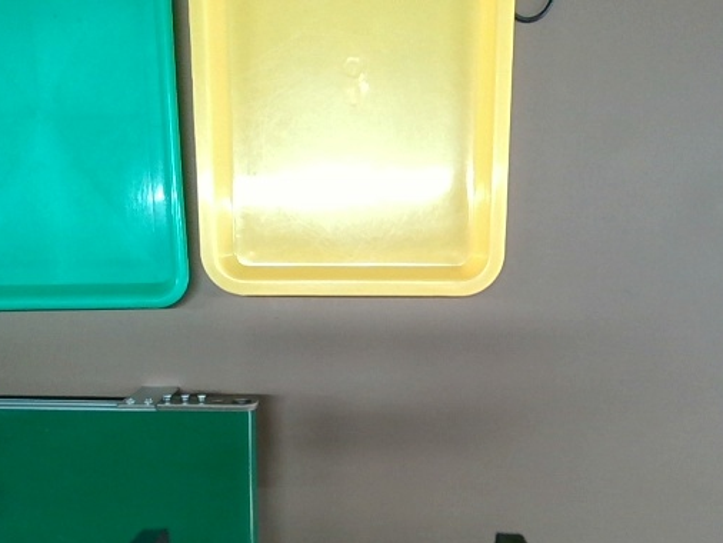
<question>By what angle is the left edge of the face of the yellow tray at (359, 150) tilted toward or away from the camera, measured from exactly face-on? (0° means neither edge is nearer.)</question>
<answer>0 degrees</answer>
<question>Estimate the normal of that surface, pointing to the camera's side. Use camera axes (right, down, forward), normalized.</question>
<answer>[0.00, 0.05, -1.00]</answer>
